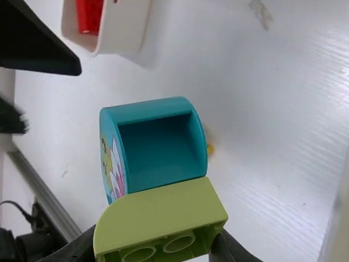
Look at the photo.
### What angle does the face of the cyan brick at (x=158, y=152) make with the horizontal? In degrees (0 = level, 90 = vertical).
67°

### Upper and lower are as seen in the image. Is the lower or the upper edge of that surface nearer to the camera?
lower

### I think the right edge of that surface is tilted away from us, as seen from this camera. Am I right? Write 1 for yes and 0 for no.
1

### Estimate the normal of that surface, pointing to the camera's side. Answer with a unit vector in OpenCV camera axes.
(0.20, -0.57, -0.80)

